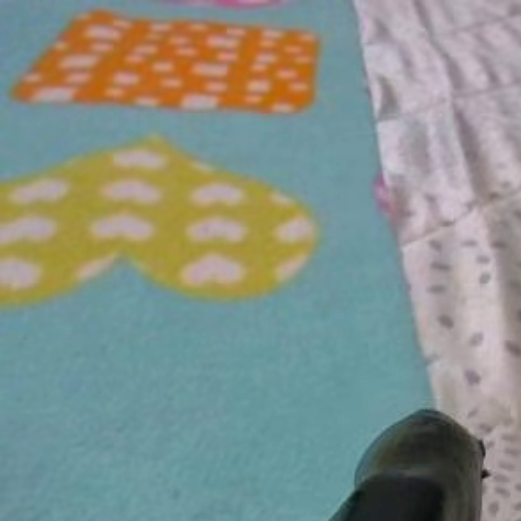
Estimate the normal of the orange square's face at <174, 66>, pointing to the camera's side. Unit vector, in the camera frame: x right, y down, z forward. [-0.08, -0.85, -0.52]
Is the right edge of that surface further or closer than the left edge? Closer
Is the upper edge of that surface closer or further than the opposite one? Further
